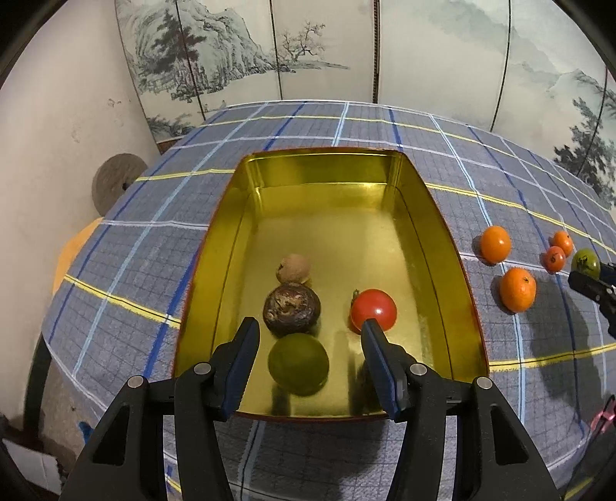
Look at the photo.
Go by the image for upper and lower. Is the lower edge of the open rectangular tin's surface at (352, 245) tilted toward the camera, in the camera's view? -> yep
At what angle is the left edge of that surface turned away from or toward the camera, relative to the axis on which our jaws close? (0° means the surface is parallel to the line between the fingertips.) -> away by 4°
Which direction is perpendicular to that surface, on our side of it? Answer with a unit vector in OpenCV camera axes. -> x=-0.06, y=-0.62, z=-0.79
